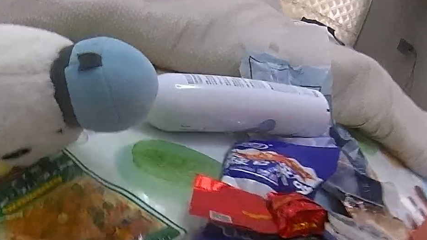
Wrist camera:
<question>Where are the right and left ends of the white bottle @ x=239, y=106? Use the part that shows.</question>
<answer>x=330, y=118 and x=146, y=102</answer>
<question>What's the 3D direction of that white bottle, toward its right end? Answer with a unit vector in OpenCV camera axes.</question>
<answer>x=0.92, y=0.01, z=0.40</answer>
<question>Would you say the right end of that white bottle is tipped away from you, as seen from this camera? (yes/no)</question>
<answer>Yes.</answer>
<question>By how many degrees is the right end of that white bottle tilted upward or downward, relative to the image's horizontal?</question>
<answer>5° downward.</answer>
